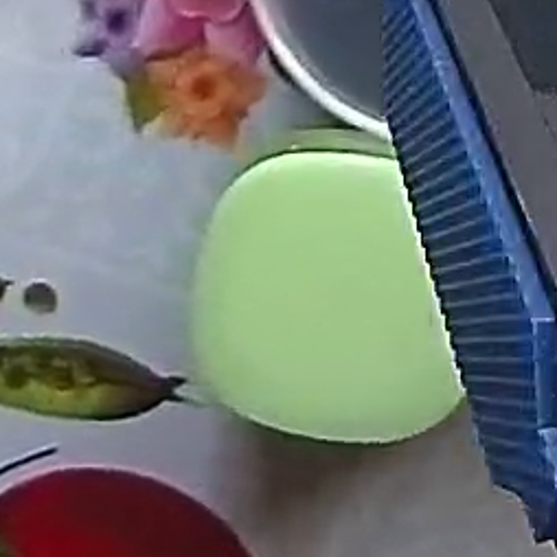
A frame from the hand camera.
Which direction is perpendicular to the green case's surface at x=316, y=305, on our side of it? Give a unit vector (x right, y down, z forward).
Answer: x=-0.17, y=0.11, z=-0.98
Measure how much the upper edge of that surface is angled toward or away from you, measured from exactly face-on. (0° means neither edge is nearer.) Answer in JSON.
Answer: {"direction": "toward", "degrees": 8}
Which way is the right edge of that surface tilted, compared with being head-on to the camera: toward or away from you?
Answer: Toward.
